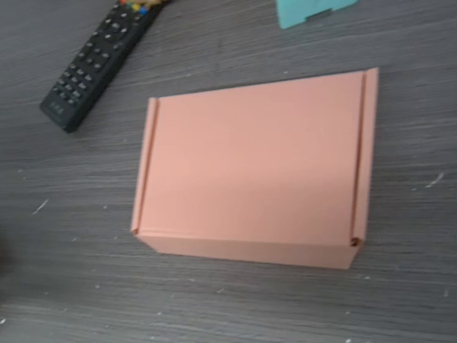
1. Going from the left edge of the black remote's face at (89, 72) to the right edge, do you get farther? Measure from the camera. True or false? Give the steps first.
Normal (right, down, forward): [-0.18, -0.47, -0.86]
Result: False.
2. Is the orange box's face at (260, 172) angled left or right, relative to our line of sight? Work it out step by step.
Normal (right, down, forward): [-0.27, -0.44, -0.86]
Result: Left.
